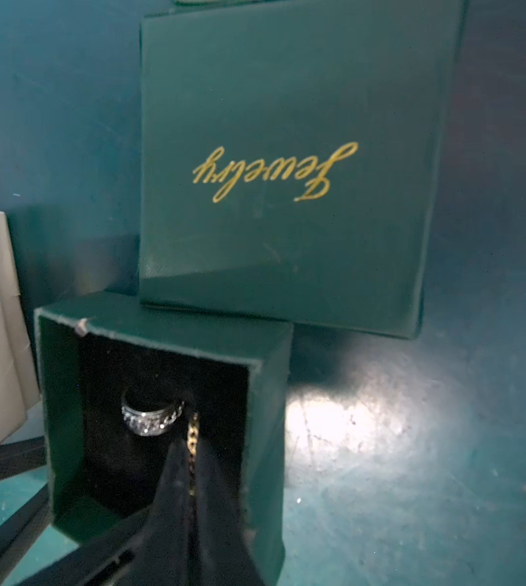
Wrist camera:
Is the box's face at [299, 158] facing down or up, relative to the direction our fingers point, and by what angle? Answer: up by 16°
